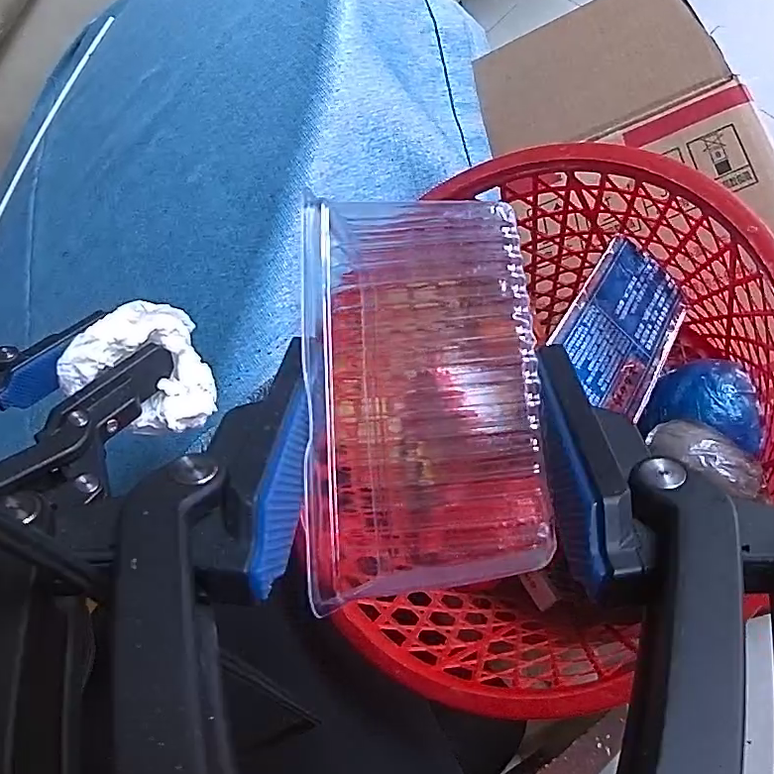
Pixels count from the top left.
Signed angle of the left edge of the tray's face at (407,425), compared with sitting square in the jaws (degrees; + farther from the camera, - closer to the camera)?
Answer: 0
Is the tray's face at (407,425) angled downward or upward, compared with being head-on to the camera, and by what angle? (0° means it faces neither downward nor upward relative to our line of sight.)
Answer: 6° up
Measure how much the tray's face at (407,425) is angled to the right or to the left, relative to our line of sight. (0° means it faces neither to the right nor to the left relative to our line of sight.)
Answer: 1° left
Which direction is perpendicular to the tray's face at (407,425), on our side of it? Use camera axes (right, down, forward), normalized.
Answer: (-0.05, -0.17, -0.99)
